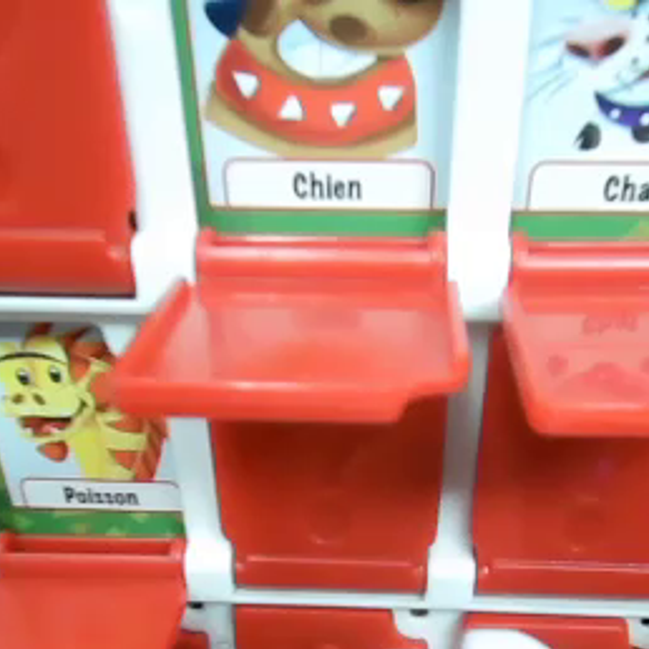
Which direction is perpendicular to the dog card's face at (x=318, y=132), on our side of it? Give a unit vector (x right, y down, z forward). (-0.09, 0.40, -0.91)
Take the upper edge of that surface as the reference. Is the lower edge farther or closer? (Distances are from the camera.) Farther.
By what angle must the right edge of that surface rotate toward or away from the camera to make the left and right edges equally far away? Turn it away from the camera by 6°.
